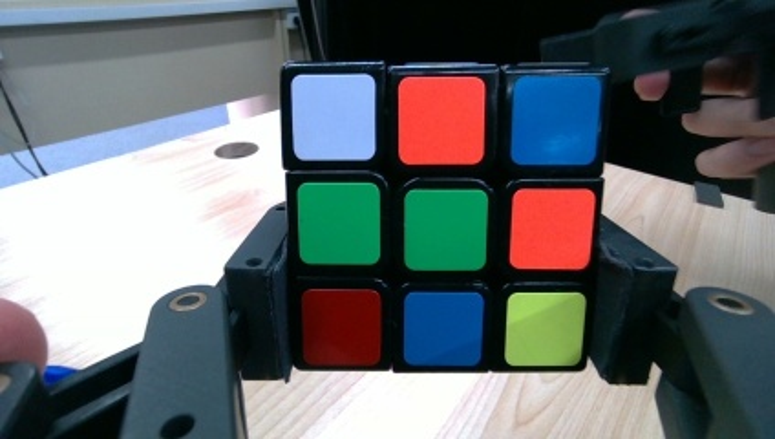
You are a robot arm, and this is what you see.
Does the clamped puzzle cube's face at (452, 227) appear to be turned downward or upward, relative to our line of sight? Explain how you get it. Normal (right, down, forward): (-0.05, 0.18, -0.98)
Result: Downward
